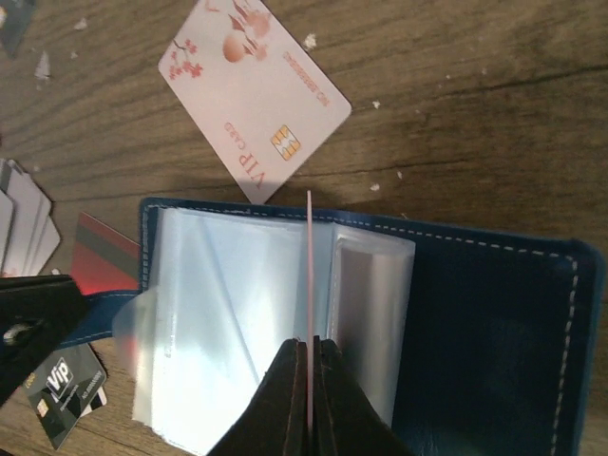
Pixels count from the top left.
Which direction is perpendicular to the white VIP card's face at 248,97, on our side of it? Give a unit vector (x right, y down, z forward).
x=-0.47, y=0.07, z=-0.88
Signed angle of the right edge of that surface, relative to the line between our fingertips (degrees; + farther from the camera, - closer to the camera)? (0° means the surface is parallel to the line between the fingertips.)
-28
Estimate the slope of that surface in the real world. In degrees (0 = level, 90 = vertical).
0 degrees
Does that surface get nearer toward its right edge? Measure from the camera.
Yes
